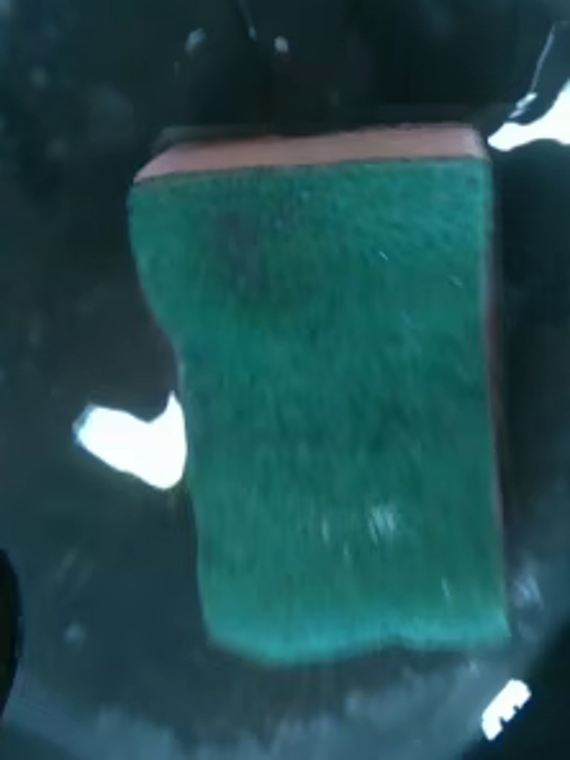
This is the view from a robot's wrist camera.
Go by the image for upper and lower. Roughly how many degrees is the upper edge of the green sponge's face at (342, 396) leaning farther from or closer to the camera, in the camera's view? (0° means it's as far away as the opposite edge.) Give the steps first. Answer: Normal (right, down, forward): [-0.19, 0.38, -0.90]
Result: 24° closer.
